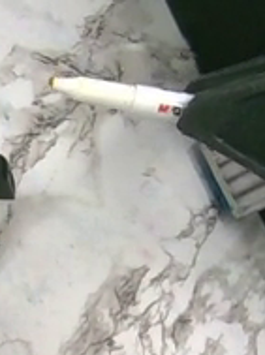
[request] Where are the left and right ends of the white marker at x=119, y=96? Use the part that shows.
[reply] x=50, y=83 and x=188, y=109
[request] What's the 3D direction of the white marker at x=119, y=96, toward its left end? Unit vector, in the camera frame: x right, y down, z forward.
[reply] (-0.97, -0.22, -0.08)
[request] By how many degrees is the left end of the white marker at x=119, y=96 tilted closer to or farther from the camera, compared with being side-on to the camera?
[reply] 2° closer
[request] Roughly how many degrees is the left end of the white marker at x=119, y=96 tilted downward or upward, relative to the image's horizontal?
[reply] 11° up
